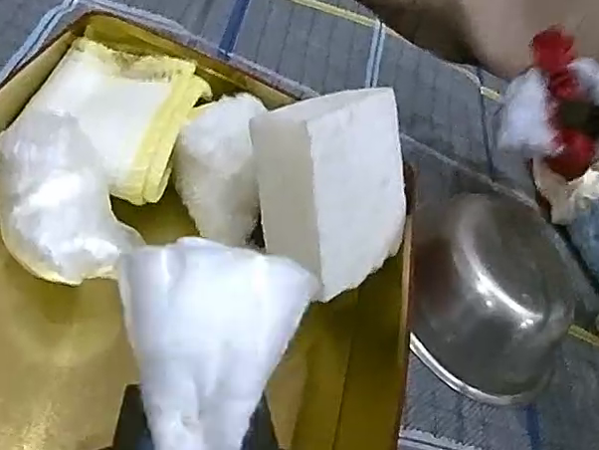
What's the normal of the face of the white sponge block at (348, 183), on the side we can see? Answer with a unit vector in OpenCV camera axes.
(0.80, 0.08, -0.60)
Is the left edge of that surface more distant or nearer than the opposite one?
Nearer
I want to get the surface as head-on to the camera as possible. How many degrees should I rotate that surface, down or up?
Turn it up by 5 deg
